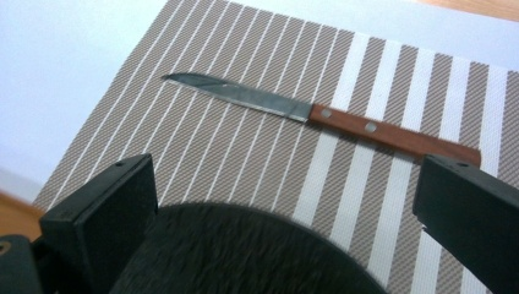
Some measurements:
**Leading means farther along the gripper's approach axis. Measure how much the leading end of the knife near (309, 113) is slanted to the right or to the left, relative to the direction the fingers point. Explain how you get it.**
Ends: left (164, 72); right (480, 162)
Axis, right to left (right, down, forward): x=-0.92, y=-0.31, z=0.26
Fingers: x=-0.01, y=-0.31, z=0.95
Result: To the left by 69°.

